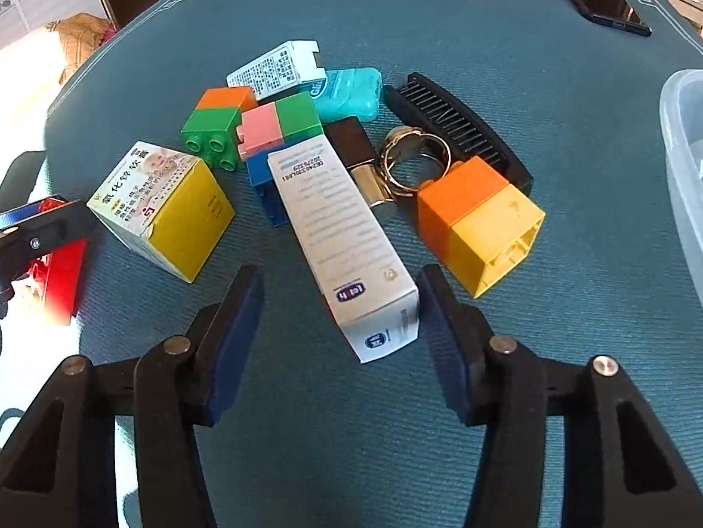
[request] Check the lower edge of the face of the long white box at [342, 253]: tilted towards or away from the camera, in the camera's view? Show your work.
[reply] Normal (right, down, forward): [-0.15, -0.46, -0.87]
Result: Towards the camera
